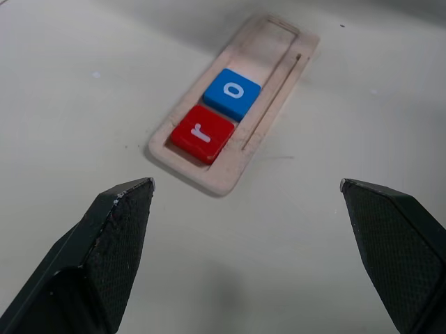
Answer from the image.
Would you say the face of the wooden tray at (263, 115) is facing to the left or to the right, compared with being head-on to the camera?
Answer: Right
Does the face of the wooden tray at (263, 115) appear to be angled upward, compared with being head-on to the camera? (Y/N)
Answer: Y
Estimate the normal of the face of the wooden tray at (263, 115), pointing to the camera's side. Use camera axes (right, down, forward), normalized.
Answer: x=0.15, y=-0.40, z=-0.91
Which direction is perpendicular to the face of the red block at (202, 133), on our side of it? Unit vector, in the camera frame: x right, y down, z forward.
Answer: x=0.19, y=-0.41, z=-0.89
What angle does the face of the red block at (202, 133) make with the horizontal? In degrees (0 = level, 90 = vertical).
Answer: 2 deg
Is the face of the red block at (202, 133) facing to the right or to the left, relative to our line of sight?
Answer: Right
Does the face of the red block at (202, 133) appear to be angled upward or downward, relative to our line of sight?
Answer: Up
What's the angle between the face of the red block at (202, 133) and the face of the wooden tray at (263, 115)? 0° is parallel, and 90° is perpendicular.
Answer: 2 deg
